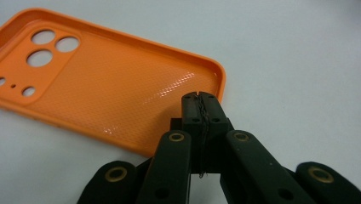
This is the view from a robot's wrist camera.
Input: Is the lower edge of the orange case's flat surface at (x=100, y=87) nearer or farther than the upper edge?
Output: nearer
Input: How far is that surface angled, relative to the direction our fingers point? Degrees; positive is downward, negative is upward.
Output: -45
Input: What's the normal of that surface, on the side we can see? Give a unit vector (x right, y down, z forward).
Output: (0.10, -0.46, -0.88)
